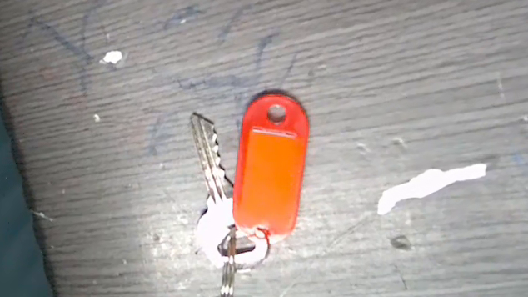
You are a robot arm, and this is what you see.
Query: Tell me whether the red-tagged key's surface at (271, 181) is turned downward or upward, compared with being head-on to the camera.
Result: downward
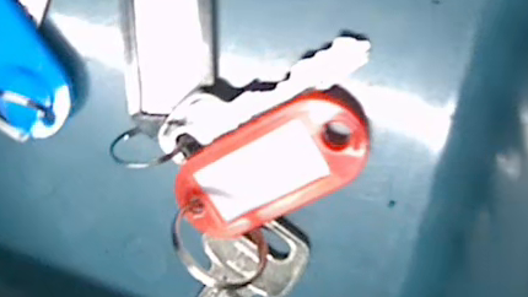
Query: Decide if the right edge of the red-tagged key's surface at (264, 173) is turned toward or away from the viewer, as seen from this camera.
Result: toward the viewer
